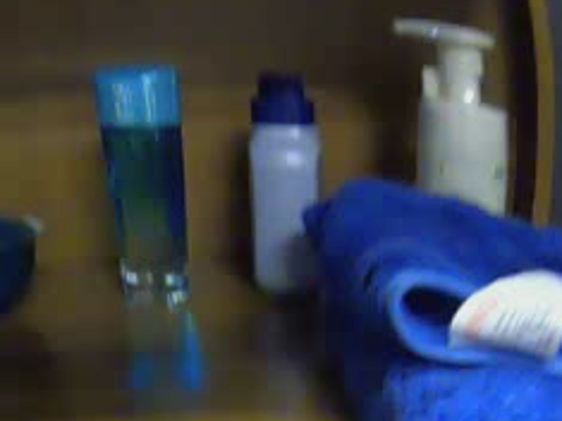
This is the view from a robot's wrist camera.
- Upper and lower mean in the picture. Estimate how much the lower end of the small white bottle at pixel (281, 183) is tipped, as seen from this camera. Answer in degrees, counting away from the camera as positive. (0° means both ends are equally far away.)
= 2
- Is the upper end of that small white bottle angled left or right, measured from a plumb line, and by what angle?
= Right by 4°.
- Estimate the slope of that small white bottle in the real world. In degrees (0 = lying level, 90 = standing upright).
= 79°.
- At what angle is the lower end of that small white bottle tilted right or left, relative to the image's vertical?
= Left by 4°.
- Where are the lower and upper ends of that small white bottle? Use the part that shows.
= (271, 295) and (287, 74)
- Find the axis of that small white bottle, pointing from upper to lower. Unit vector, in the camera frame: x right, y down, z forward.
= (-0.10, 0.99, 0.08)
